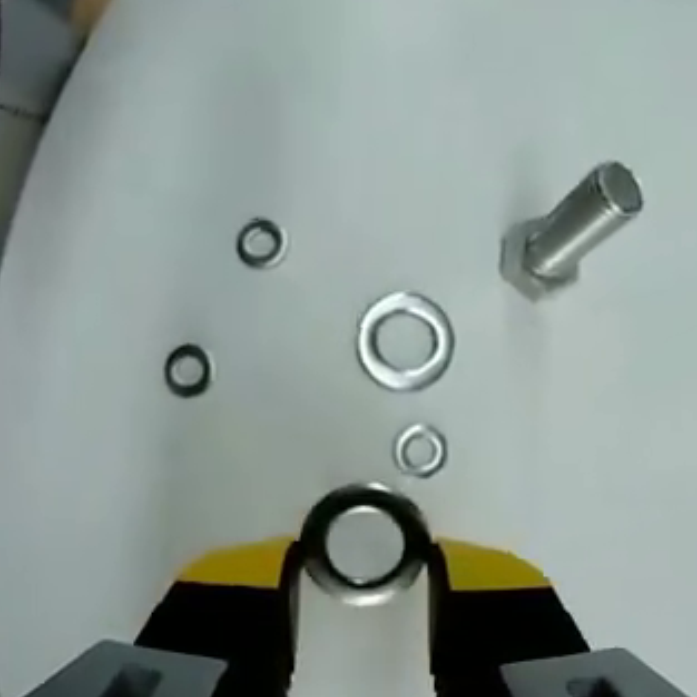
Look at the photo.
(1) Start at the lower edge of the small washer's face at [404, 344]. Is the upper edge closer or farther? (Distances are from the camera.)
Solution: farther
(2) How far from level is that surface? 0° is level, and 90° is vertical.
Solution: 0 degrees
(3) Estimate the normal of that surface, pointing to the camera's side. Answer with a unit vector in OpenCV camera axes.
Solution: (0.05, -0.16, -0.99)
